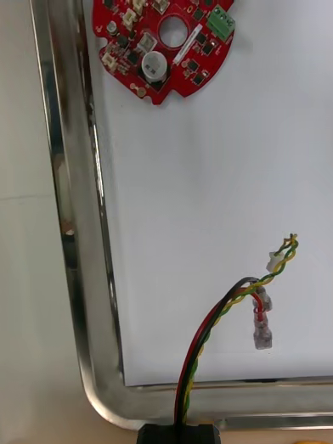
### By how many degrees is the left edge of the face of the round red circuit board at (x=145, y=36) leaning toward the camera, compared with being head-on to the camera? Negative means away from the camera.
-4

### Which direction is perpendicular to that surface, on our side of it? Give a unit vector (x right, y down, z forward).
[-0.02, 0.11, -0.99]

